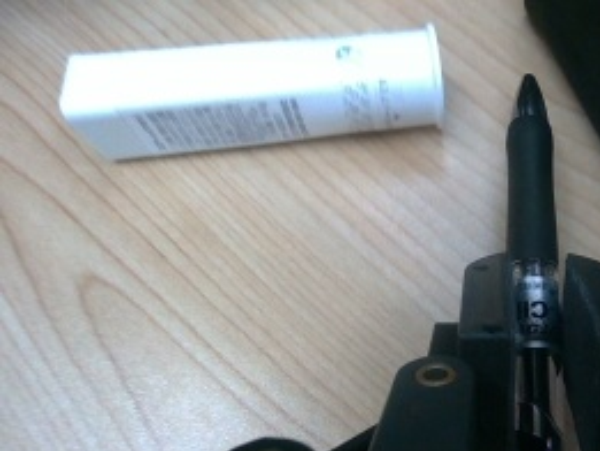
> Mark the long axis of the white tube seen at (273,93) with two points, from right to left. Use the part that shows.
(442,74) and (62,117)
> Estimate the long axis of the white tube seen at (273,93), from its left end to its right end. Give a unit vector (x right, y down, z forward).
[0.96, -0.15, -0.25]
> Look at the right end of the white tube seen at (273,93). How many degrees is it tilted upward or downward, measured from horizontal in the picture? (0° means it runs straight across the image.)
6 degrees upward
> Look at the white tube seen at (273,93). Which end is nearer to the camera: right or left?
The right end
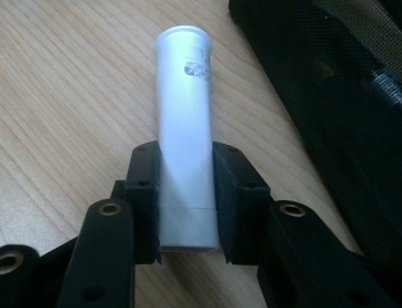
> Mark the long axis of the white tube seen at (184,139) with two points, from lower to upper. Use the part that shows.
(191,249) and (177,26)
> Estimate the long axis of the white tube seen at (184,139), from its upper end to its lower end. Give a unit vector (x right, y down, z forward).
[0.07, 0.96, -0.28]
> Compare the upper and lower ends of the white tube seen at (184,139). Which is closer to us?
The lower end
